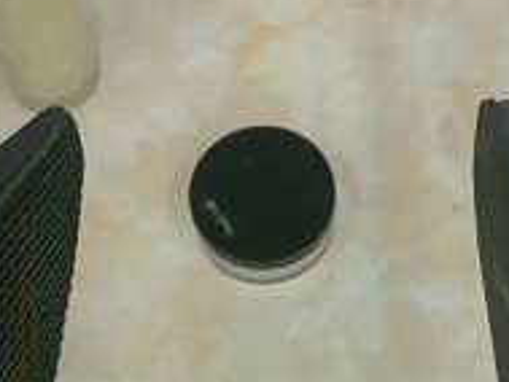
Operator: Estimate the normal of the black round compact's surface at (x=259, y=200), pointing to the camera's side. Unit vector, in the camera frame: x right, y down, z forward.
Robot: (-0.07, -0.36, -0.93)
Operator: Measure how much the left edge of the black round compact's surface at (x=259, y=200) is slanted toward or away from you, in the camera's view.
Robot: Away by 4 degrees.
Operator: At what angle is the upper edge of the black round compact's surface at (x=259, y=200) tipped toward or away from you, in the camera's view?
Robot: Away by 21 degrees.
